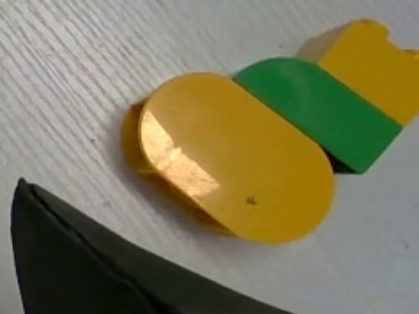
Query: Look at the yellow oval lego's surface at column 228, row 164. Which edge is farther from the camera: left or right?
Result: right
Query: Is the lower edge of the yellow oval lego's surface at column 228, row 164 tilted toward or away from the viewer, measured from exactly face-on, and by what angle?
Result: toward by 1 deg
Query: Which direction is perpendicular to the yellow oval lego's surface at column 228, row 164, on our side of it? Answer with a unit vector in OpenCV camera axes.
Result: [0.28, -0.03, -0.96]
